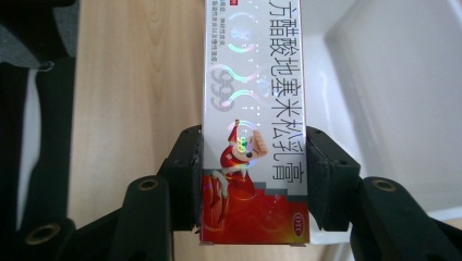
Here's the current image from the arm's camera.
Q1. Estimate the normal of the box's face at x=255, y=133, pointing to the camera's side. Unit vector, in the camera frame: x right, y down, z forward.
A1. x=-0.02, y=-0.18, z=-0.98

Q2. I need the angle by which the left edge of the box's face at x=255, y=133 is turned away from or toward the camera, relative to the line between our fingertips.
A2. away by 2°

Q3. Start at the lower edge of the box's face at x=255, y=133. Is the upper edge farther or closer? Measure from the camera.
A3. farther

